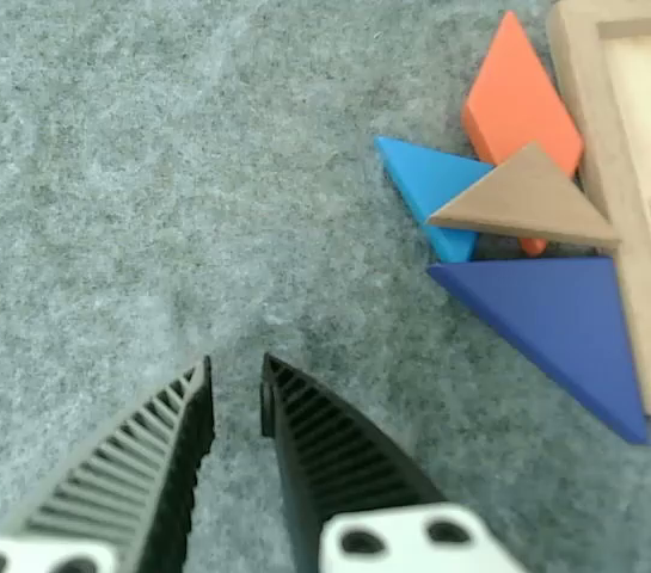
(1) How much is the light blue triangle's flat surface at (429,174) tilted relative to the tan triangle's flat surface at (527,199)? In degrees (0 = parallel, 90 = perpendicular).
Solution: 2 deg
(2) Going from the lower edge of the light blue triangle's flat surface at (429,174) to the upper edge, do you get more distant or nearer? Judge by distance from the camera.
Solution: More distant
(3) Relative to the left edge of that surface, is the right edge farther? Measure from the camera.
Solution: Yes
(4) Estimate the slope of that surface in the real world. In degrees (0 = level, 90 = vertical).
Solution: 4 deg
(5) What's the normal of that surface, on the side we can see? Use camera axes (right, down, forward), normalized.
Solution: x=0.09, y=-0.27, z=-0.96
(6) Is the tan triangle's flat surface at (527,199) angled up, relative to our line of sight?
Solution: Yes
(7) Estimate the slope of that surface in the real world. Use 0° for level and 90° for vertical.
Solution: 3 deg
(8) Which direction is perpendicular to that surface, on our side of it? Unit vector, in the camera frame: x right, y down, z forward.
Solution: x=0.06, y=-0.28, z=-0.96
